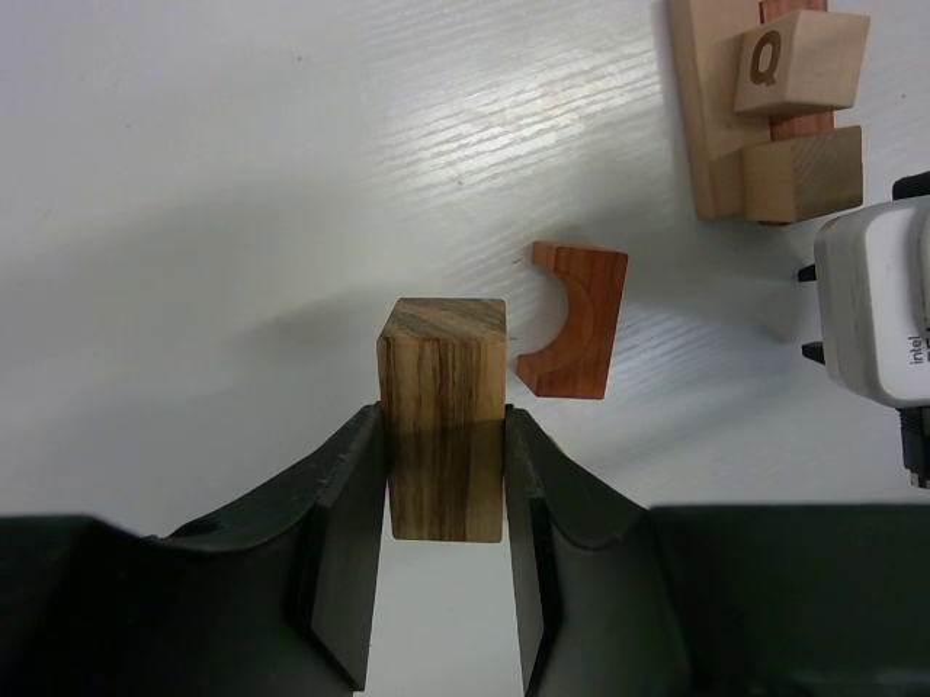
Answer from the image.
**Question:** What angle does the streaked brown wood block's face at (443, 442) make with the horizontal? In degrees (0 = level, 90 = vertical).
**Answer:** 16°.

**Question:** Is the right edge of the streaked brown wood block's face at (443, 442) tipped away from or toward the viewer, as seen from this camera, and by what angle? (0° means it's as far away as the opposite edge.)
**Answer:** Toward by 5°.

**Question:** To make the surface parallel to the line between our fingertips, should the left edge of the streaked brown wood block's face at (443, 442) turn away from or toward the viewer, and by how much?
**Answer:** Turn it toward the viewer by 3°.

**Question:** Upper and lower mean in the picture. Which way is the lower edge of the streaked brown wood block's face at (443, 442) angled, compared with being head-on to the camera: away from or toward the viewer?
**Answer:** Away.

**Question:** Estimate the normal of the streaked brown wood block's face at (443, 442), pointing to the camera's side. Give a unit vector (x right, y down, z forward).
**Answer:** [-0.05, 0.39, -0.92]

